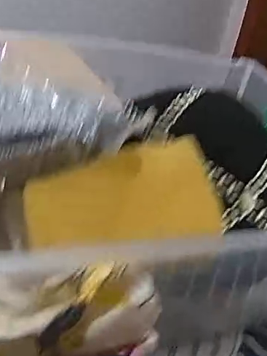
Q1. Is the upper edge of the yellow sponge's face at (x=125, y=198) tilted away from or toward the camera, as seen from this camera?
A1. away

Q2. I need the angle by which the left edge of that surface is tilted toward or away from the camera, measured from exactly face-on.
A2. toward by 16 deg

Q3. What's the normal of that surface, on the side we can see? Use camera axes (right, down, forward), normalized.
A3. (0.26, -0.48, -0.84)

